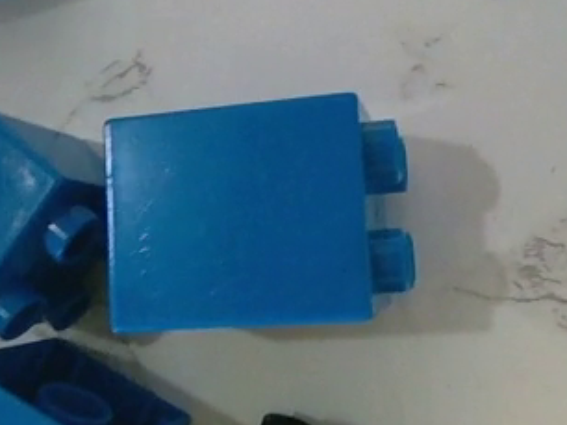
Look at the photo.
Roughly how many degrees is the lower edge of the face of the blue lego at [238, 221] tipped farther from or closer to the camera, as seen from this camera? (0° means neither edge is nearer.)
Closer by 2 degrees.

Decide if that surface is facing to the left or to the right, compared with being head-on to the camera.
Left.

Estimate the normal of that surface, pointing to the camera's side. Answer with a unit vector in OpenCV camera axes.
(-0.22, -0.05, -0.97)

